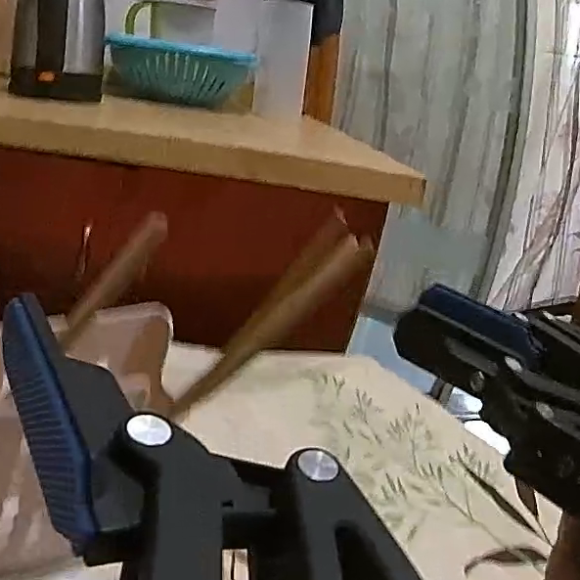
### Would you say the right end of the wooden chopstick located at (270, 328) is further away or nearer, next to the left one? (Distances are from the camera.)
nearer

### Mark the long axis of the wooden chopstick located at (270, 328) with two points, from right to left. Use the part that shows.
(362, 233) and (169, 413)

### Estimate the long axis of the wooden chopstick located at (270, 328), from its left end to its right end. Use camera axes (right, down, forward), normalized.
(0.74, -0.66, -0.12)

